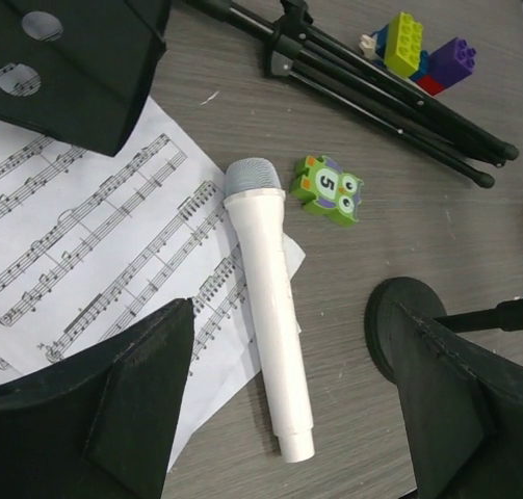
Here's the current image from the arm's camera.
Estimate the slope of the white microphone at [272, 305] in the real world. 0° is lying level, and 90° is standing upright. 4°
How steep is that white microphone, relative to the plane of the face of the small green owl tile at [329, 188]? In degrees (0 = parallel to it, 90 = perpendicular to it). 4°
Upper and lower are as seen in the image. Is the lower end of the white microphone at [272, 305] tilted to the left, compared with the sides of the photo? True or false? false
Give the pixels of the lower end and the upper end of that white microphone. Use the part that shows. [299, 461] and [247, 158]
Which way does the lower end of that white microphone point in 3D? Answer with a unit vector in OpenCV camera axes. [0.17, 0.98, -0.10]
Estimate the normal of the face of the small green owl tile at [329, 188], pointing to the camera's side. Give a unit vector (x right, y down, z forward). [0.48, -0.24, -0.84]
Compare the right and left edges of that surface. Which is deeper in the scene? the right edge
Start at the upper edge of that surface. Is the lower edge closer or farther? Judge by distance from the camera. closer
